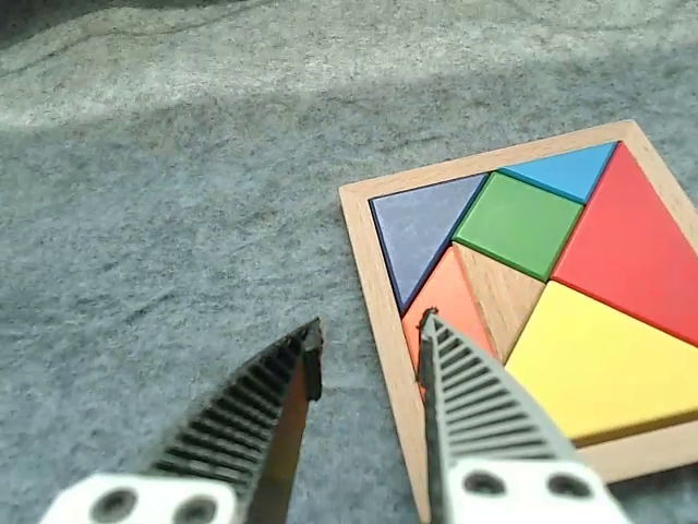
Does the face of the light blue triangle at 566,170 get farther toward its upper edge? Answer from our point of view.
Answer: yep
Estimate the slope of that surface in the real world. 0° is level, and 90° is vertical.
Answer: 1°
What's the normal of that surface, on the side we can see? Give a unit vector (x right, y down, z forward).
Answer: (-0.11, -0.50, -0.86)
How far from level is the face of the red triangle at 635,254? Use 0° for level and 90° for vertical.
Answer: 1°
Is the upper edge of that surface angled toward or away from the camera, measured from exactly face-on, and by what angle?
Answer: 33° away from the camera
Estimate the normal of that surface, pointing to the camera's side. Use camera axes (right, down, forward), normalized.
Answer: (-0.10, -0.50, -0.86)
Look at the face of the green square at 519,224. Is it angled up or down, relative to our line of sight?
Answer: up
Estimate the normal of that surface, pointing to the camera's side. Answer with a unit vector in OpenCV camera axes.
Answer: (-0.12, -0.49, -0.86)
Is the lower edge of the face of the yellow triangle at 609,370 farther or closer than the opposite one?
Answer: closer
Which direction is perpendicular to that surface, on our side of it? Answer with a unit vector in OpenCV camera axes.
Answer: (-0.14, -0.48, -0.86)
